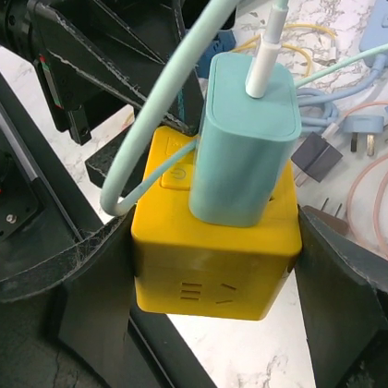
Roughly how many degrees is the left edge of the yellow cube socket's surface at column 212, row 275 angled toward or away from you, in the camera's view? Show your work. Normal (right, down, forward): (-0.06, 0.74, -0.67)
Result: Away by 3°.
